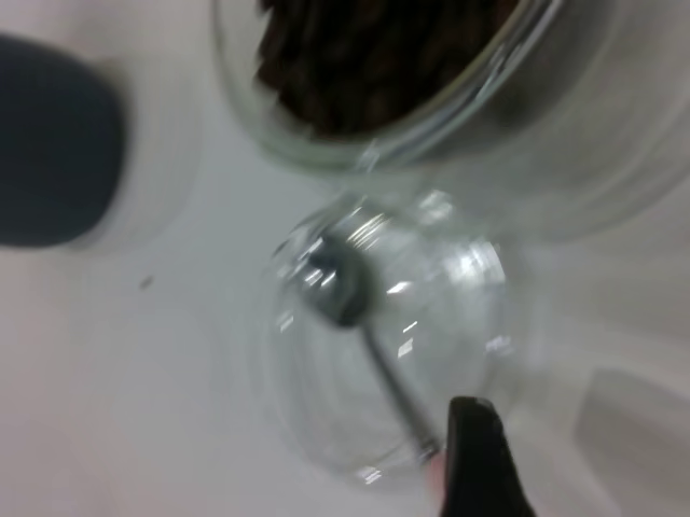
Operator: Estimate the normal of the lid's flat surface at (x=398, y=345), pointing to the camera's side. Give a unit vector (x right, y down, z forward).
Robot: [-0.62, -0.07, -0.78]
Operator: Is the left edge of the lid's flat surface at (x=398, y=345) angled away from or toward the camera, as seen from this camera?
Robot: away from the camera
